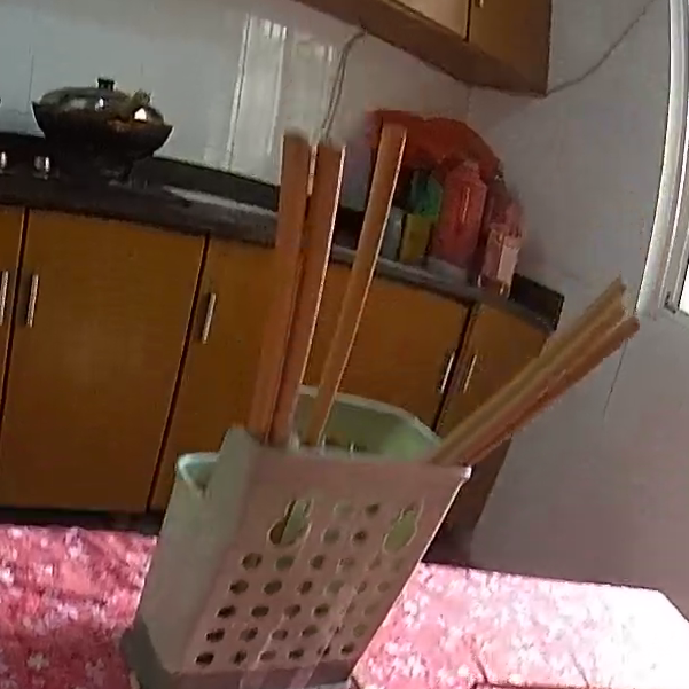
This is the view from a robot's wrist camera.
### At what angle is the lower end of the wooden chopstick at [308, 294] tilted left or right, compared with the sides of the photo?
left by 10 degrees

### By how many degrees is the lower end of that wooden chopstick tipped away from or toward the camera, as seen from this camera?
away by 39 degrees

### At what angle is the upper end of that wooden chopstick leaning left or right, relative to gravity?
left by 4 degrees

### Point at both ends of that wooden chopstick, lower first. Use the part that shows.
[275, 445] and [330, 143]

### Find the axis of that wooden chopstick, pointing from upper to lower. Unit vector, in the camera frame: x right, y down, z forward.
x=-0.23, y=0.73, z=0.65

